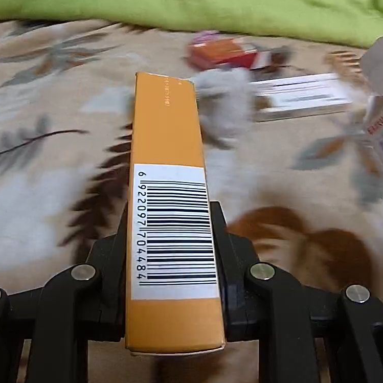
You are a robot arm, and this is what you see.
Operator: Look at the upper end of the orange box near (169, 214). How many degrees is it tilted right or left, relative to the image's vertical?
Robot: left by 3 degrees
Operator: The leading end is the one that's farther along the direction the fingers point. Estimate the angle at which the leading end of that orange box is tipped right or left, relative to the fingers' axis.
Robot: left by 3 degrees
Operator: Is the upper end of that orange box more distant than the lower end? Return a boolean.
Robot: true
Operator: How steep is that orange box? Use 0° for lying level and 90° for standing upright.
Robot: 13 degrees
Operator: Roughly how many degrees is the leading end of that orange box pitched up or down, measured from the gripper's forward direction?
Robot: up by 32 degrees
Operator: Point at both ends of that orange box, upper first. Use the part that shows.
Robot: (162, 71) and (177, 354)
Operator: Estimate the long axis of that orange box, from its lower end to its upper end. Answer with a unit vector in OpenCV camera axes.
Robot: (-0.09, -0.85, 0.51)
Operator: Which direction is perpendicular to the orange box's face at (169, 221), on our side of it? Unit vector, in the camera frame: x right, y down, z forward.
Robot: (0.16, -0.52, -0.84)
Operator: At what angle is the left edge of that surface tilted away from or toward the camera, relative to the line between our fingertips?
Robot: toward the camera by 6 degrees
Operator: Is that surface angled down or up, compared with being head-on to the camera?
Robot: up
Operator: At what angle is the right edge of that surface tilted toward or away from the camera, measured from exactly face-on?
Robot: away from the camera by 7 degrees
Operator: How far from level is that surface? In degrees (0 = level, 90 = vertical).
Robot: 13 degrees
